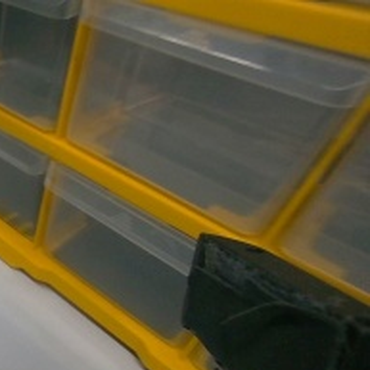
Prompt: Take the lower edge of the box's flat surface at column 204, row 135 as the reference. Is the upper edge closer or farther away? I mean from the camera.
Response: Closer

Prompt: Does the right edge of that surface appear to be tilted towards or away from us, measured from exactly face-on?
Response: Towards

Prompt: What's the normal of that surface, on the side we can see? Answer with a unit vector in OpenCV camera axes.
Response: x=-0.43, y=0.37, z=-0.82

